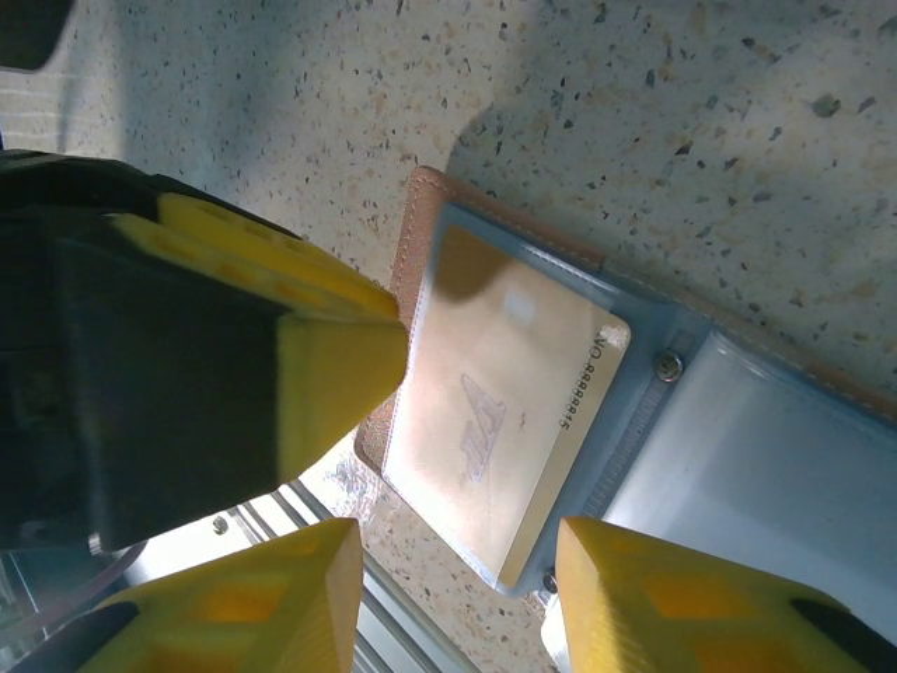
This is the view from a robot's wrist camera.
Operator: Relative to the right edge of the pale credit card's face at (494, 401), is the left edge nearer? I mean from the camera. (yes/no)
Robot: no
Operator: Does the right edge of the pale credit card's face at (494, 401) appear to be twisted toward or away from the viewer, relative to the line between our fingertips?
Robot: toward the viewer
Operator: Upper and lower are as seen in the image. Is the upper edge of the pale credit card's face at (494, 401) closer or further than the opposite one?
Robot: closer
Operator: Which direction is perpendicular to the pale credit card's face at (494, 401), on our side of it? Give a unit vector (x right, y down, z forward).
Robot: x=-0.69, y=0.21, z=-0.69
